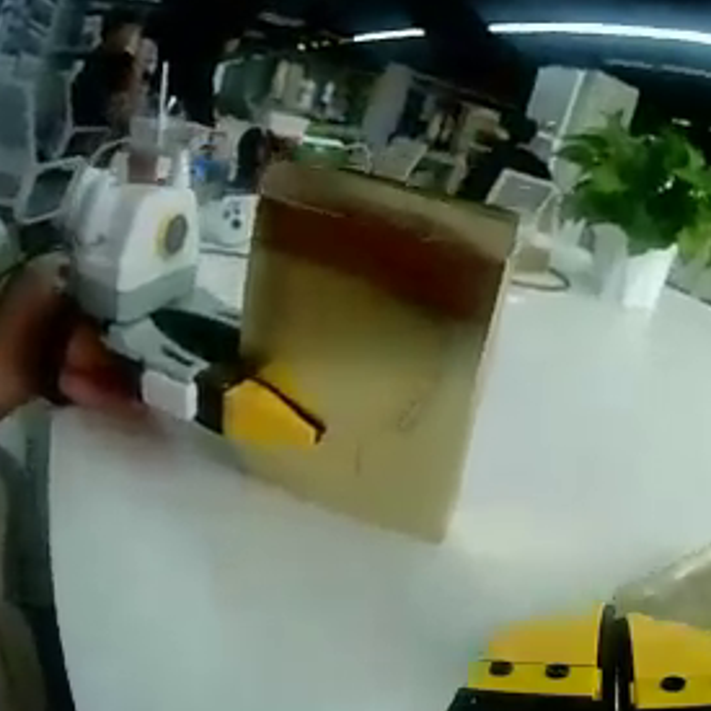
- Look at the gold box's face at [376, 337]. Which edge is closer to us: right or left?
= Right
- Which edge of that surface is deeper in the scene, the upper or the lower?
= Lower
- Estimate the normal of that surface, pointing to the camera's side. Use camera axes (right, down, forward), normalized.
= x=-0.38, y=0.34, z=-0.86
